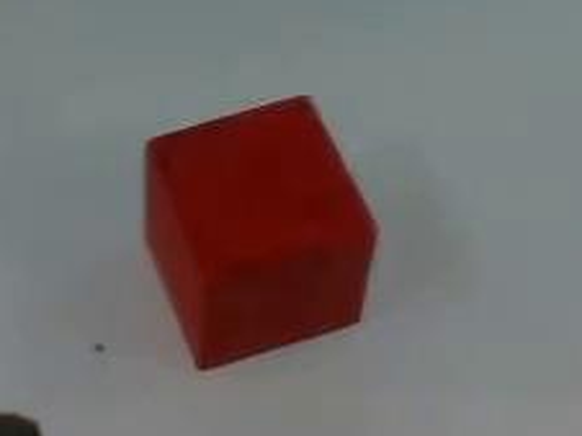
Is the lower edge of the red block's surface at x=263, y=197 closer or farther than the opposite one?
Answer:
Closer.
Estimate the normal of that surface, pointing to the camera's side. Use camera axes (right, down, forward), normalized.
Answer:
(0.06, -0.59, -0.81)
